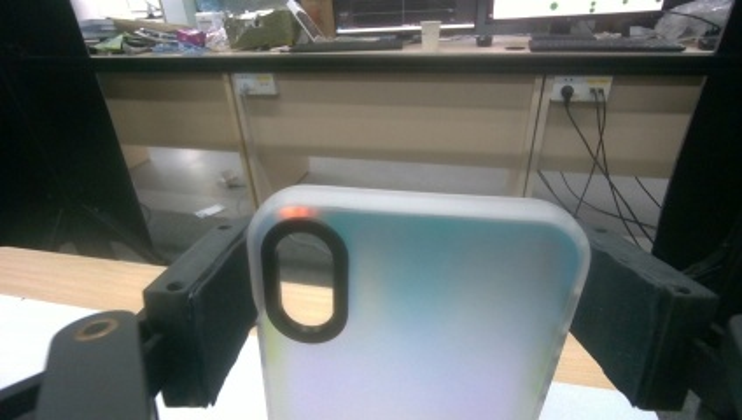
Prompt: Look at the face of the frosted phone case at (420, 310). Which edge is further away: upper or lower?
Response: Lower

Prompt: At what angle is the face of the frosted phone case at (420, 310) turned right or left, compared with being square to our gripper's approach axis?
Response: 3° left

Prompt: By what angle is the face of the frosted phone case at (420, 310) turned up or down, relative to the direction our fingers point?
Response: 3° down

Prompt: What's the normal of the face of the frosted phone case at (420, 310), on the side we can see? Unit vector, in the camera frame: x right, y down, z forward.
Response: x=-0.04, y=0.36, z=-0.93

